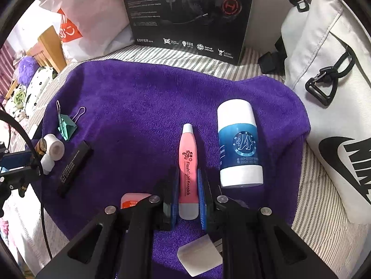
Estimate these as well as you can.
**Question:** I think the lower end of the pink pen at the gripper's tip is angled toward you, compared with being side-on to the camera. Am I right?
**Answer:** yes

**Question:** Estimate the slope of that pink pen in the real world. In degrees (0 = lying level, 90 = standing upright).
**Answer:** 1°

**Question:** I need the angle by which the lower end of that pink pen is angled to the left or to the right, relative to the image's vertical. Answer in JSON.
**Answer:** {"direction": "right", "degrees": 1}

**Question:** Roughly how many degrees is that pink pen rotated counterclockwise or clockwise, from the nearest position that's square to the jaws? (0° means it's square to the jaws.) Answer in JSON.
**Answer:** {"direction": "CCW", "degrees": 2}

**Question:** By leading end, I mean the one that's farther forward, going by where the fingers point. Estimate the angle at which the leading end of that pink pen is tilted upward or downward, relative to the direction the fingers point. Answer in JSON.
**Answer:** {"direction": "up", "degrees": 49}

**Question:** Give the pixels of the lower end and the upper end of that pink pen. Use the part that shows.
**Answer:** [189, 219] and [187, 123]

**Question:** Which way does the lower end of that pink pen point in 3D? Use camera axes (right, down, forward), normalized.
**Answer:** [0.02, 0.91, -0.41]

